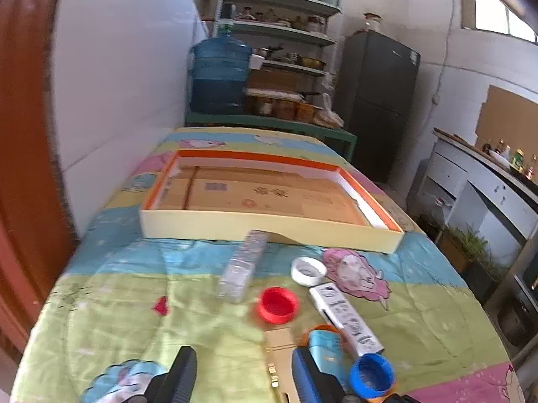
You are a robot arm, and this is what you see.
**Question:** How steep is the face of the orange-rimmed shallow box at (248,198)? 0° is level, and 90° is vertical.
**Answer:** 1 degree

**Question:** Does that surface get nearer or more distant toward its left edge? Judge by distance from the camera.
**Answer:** Nearer

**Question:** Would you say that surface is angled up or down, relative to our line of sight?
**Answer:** Up

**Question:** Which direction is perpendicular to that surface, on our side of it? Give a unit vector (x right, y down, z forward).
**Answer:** (0.16, -0.90, -0.40)

